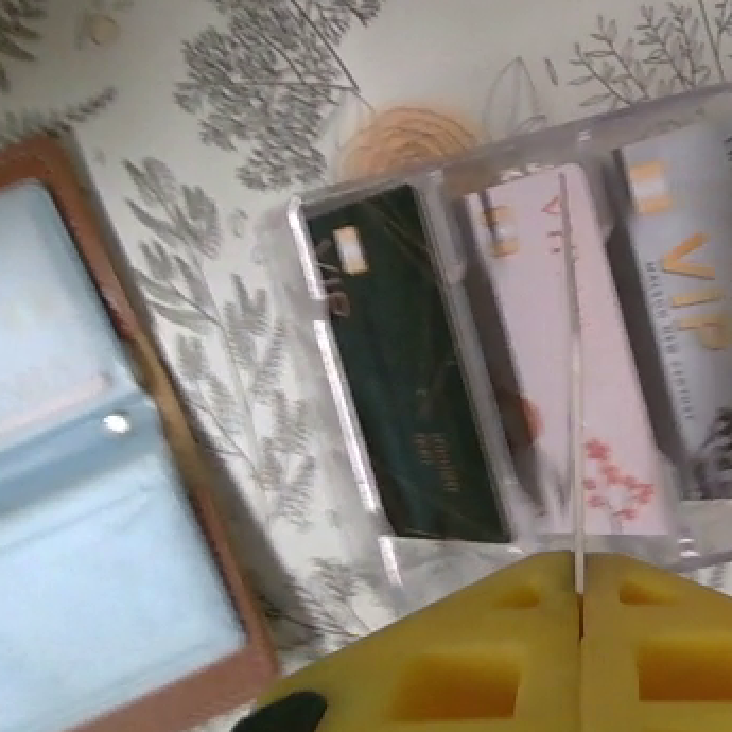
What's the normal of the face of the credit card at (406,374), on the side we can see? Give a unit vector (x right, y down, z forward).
x=-0.75, y=0.28, z=-0.60
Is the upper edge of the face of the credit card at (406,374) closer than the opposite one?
Yes.
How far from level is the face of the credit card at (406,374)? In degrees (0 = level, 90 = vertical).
44°.
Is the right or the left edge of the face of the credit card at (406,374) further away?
Left.
